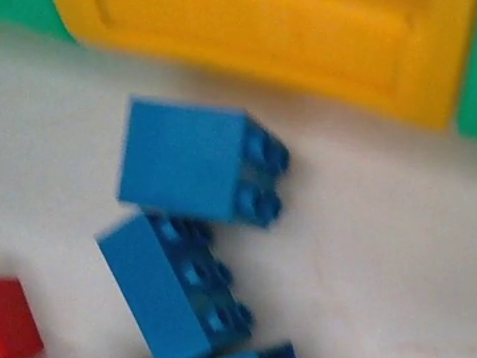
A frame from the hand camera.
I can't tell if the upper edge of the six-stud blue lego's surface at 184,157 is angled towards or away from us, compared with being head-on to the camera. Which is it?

away

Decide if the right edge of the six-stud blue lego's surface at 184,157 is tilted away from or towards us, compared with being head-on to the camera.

towards

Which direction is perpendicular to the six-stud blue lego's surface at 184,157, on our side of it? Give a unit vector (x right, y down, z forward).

[-0.41, -0.18, -0.90]

